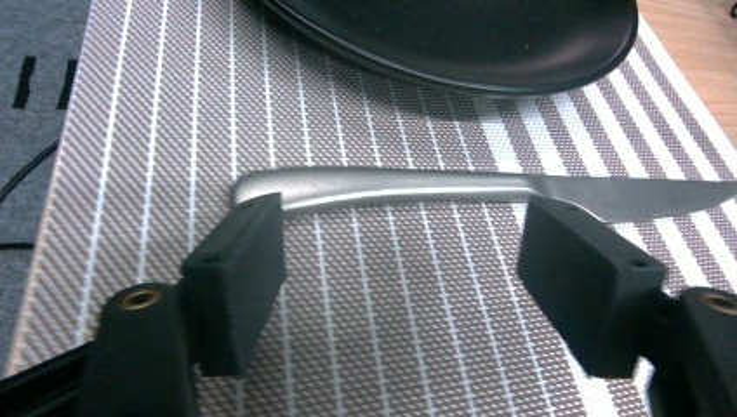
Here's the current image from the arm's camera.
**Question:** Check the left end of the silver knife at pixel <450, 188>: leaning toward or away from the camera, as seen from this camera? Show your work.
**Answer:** Ends: left <230, 182>; right <735, 197>
Axis, right to left (right, down, forward): x=-0.97, y=-0.02, z=-0.24
Result: toward

